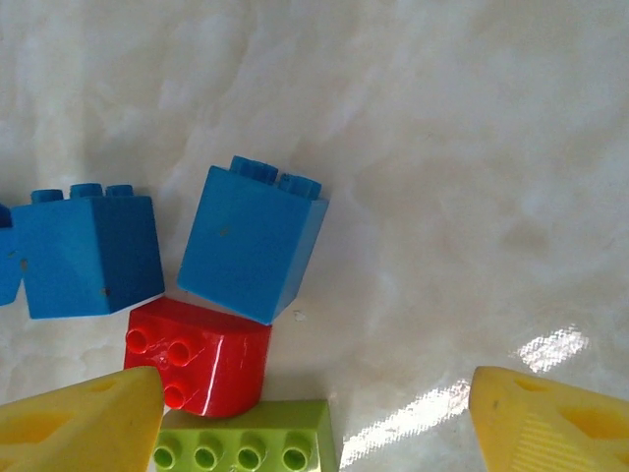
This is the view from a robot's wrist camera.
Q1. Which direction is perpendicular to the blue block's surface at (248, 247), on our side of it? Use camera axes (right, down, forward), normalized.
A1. [-0.15, 0.09, -0.99]

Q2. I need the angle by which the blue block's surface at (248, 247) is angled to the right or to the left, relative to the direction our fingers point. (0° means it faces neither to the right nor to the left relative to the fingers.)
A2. 9 degrees left

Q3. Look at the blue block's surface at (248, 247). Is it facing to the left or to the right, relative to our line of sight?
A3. left

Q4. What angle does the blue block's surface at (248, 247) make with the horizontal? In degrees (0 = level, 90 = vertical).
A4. 3 degrees

